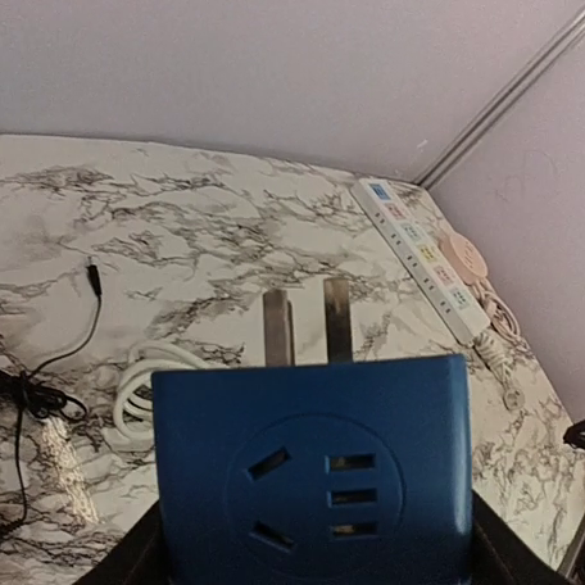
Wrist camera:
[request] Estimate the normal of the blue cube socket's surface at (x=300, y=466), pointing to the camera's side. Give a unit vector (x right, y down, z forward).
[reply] x=-0.06, y=-0.17, z=-0.98
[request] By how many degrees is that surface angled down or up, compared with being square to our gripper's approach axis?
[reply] Up by 35°
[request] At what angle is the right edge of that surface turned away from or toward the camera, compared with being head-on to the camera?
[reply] Toward the camera by 3°
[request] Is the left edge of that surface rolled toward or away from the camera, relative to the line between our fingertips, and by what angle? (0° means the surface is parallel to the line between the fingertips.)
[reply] 0°
